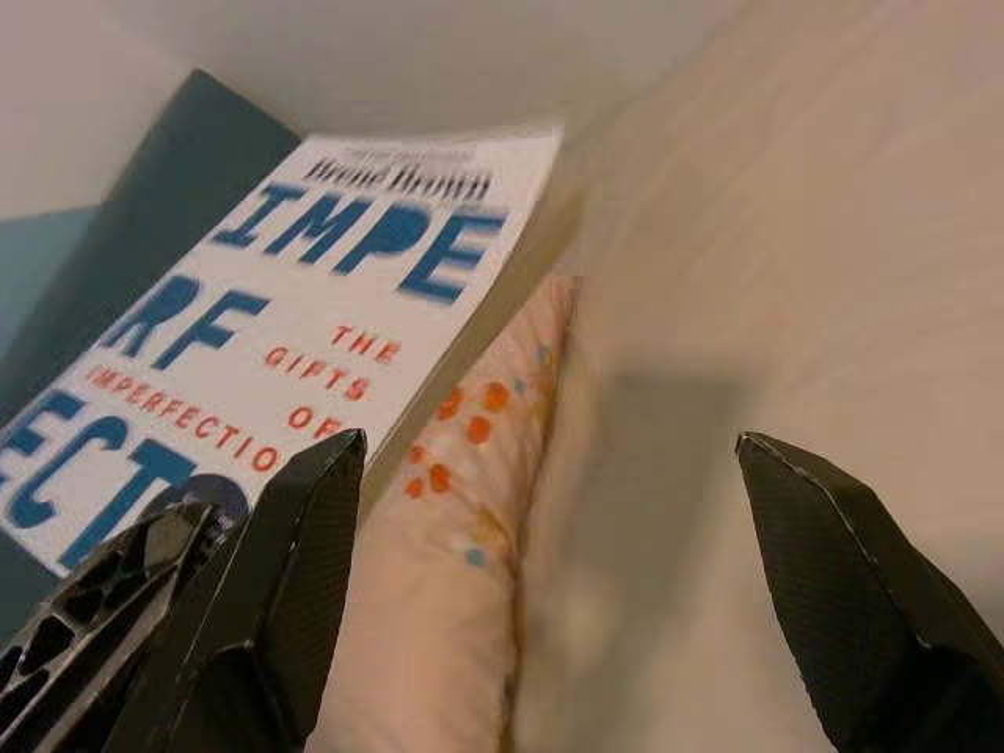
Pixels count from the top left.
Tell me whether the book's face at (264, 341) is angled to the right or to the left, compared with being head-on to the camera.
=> to the left
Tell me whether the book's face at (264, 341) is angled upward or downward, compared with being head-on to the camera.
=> upward
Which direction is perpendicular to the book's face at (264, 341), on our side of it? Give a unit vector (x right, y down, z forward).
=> x=-0.27, y=-0.63, z=-0.73
